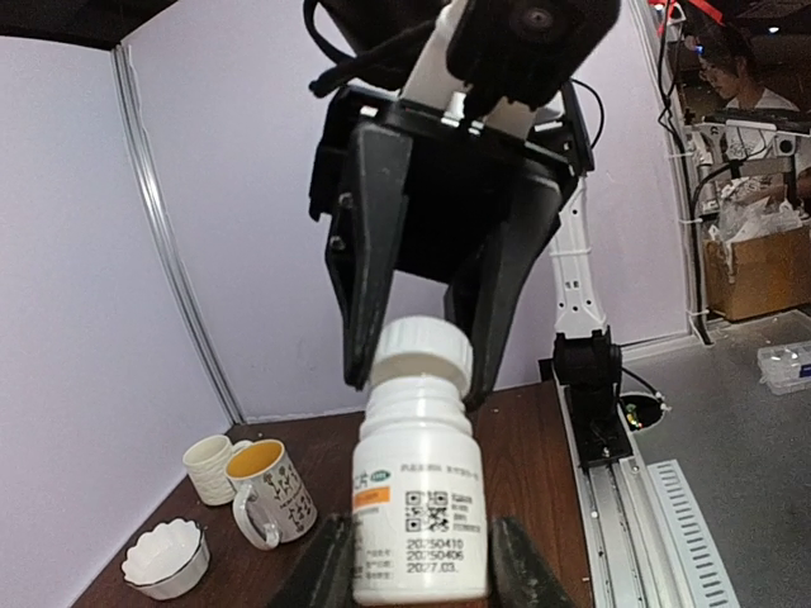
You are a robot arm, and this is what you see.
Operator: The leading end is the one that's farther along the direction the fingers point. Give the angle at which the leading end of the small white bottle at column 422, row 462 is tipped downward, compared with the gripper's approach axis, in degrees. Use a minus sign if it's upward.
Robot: -25
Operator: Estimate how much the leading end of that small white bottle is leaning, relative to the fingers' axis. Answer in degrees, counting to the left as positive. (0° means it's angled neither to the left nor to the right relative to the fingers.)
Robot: 1
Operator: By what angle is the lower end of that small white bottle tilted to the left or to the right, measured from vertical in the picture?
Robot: 1 degree right
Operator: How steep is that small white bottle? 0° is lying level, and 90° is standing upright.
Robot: 31 degrees
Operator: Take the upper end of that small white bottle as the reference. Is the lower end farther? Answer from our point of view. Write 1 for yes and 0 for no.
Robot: 0
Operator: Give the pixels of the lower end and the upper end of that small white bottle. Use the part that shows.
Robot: column 425, row 607 and column 419, row 317
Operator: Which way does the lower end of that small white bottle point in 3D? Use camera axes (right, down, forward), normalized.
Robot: [-0.01, 0.74, -0.68]
